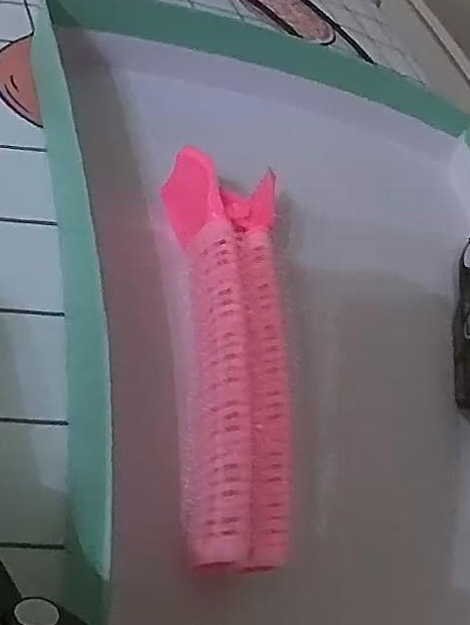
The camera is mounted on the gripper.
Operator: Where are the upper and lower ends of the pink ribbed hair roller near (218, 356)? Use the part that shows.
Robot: (187, 147) and (216, 567)
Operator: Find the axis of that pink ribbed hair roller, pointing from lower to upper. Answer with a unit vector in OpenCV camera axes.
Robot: [-0.11, -0.85, 0.51]
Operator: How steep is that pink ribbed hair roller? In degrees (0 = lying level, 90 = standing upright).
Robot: 0°.
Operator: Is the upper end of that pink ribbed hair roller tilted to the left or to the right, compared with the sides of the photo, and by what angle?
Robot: 4° left.
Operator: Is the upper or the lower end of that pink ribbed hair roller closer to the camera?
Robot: Lower.
